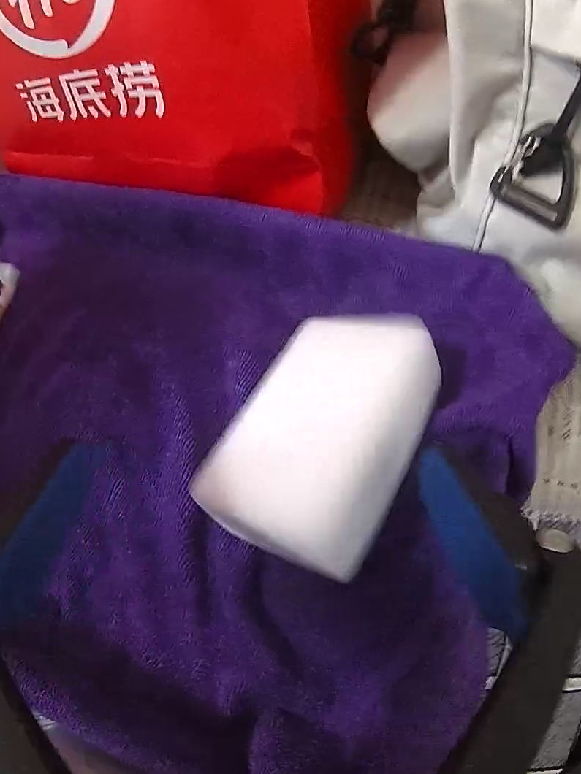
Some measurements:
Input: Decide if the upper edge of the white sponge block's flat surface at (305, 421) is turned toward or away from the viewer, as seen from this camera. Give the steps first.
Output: Normal (right, down, forward): x=-0.31, y=-0.57, z=-0.76
Result: away from the viewer
